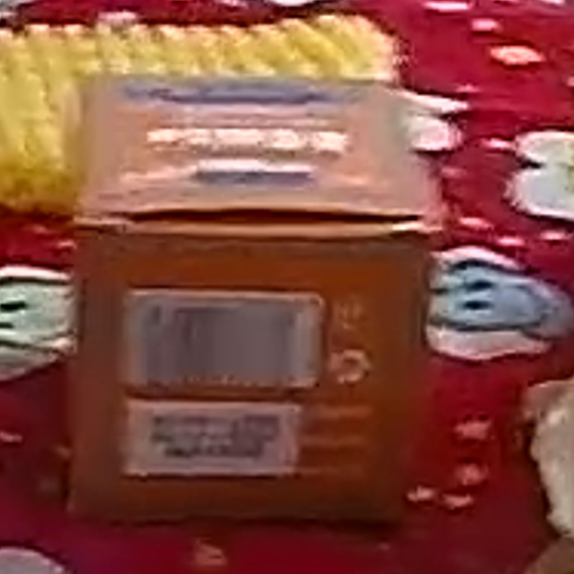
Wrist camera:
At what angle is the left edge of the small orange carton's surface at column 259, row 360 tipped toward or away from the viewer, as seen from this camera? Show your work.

Normal (right, down, forward): x=0.05, y=0.44, z=-0.90
Result: 2 degrees toward.

